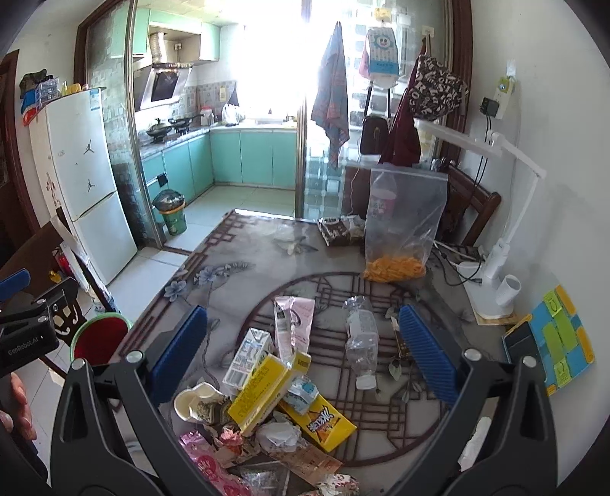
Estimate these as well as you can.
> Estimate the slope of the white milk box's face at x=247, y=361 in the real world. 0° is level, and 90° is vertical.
9°.
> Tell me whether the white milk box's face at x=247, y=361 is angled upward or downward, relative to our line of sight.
Up.
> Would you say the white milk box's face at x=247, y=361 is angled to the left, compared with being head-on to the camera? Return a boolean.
True
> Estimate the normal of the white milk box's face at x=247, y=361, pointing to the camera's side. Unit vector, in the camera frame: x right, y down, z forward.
(-0.09, -0.83, -0.55)
